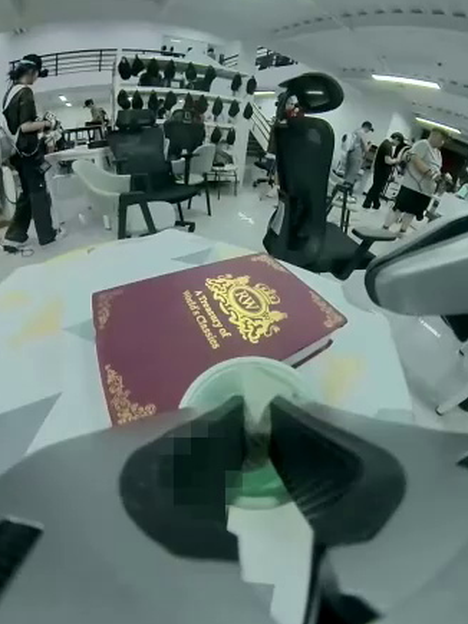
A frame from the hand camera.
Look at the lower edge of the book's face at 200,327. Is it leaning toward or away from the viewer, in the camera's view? Toward the viewer
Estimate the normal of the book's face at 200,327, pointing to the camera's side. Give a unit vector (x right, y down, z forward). (0.07, -0.70, -0.71)
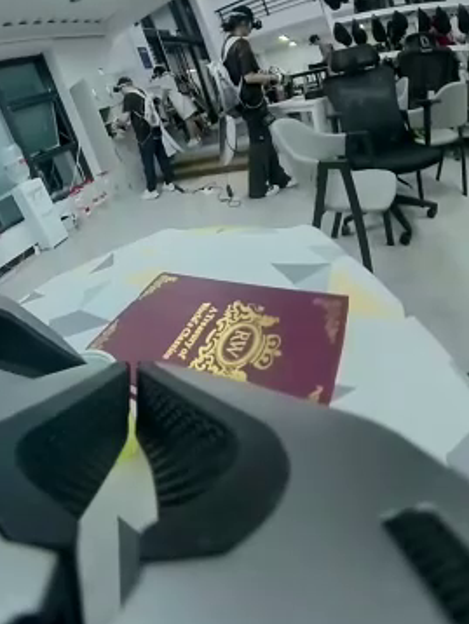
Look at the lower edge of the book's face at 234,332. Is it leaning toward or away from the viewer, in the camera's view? Toward the viewer
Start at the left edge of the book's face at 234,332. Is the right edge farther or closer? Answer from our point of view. Closer
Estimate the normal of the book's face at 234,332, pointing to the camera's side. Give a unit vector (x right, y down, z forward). (-0.14, -0.71, -0.69)
